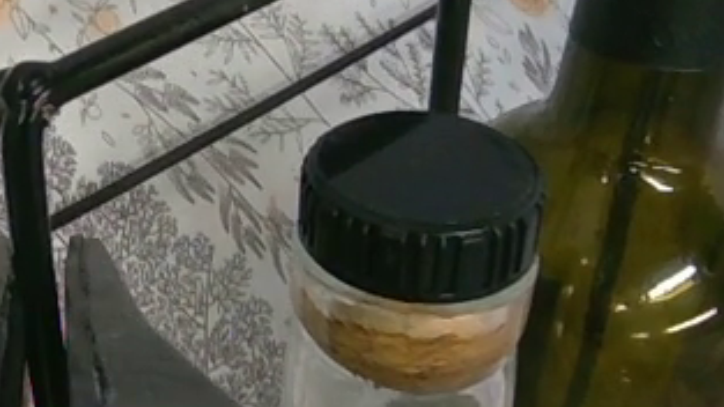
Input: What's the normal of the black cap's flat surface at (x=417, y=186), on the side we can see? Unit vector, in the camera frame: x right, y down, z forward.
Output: [0.23, -0.72, -0.66]
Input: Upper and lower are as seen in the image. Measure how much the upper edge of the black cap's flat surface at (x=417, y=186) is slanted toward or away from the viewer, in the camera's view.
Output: 49° away from the viewer
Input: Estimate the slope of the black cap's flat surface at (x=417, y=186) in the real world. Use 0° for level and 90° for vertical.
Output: 34°
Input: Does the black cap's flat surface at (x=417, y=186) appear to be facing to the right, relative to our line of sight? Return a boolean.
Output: true
